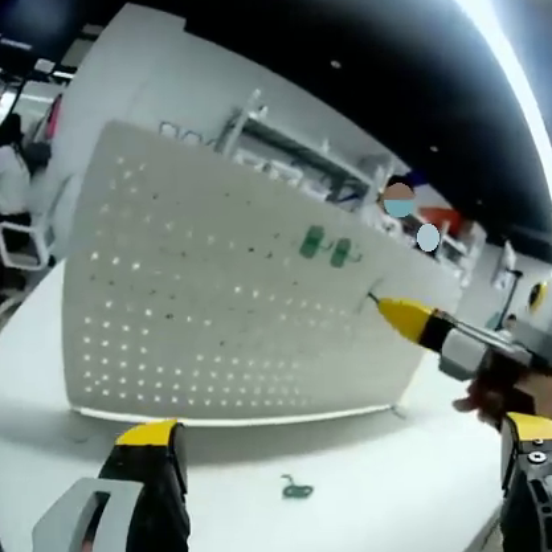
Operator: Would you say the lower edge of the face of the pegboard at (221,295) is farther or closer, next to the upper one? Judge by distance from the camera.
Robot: farther
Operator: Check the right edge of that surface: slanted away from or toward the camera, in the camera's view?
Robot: away
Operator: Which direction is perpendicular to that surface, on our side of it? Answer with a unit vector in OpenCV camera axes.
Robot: [0.39, 0.32, -0.86]
